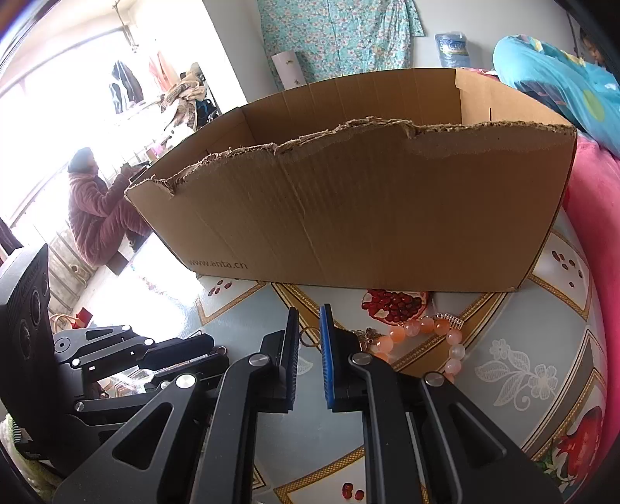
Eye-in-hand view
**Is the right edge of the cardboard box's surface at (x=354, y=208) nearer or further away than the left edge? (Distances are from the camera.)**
nearer

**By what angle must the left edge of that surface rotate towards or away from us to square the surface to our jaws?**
turn it towards us by 16°

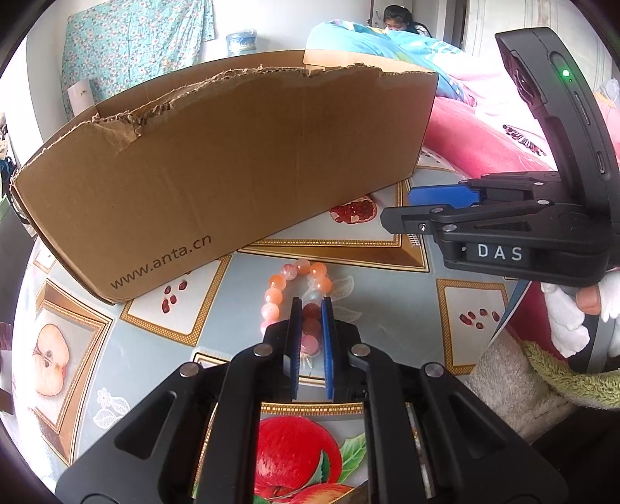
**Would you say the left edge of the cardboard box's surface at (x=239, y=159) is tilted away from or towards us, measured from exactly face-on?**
towards

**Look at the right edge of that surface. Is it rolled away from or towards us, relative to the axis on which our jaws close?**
away

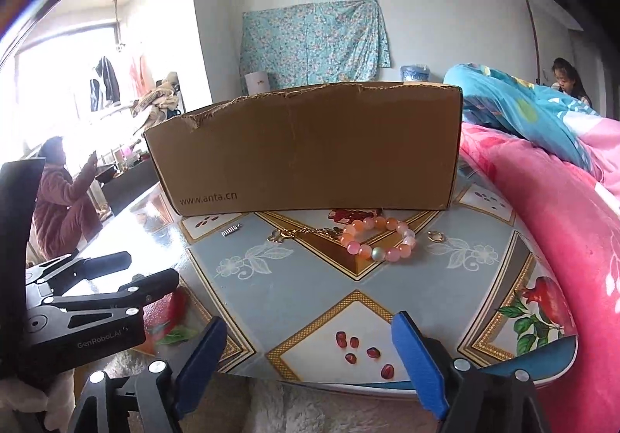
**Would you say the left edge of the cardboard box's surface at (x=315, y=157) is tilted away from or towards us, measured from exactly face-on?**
away

